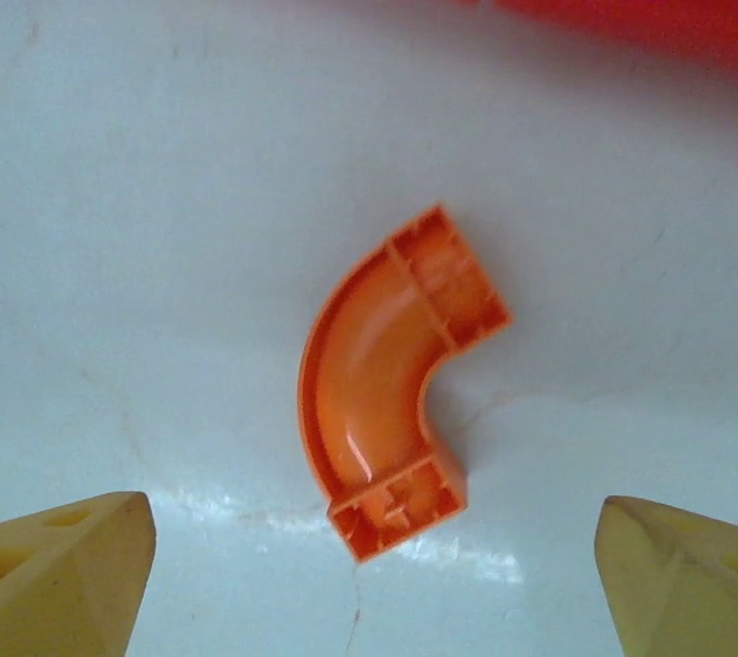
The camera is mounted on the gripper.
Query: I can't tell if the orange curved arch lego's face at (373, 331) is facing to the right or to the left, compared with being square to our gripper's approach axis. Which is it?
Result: left
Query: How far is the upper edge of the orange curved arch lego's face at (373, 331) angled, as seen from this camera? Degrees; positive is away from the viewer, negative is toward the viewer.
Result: -8
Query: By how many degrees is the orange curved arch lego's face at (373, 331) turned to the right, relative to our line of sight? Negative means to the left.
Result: -19
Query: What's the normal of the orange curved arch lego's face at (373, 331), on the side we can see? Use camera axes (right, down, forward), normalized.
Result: (-0.33, 0.12, -0.94)
